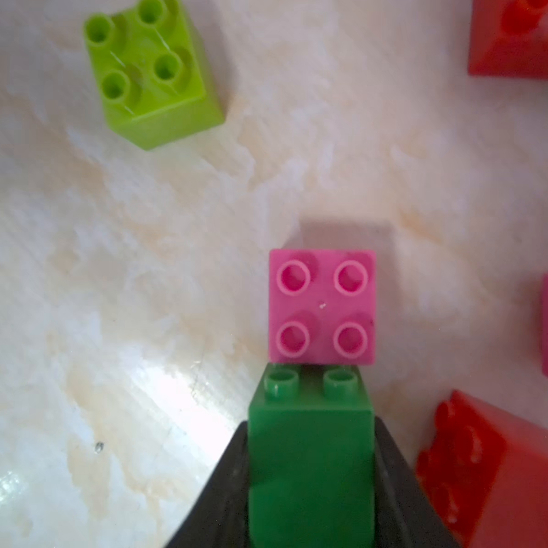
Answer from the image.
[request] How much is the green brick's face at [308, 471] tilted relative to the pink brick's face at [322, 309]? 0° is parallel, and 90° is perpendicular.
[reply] 1 degree
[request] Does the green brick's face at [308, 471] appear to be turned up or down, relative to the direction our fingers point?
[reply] Up
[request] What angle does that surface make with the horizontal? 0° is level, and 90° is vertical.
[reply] 1 degree
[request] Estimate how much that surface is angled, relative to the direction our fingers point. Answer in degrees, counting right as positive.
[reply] -1
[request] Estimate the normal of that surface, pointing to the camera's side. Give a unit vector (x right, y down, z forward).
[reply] x=-0.13, y=0.02, z=-0.99
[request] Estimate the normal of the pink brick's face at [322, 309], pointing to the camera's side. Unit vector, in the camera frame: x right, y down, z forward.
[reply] x=-0.15, y=0.02, z=-0.99
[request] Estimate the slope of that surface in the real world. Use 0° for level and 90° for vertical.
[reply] 1 degree
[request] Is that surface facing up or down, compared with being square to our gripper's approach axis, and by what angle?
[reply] 27 degrees up
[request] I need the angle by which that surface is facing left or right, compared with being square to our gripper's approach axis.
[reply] 1 degree left
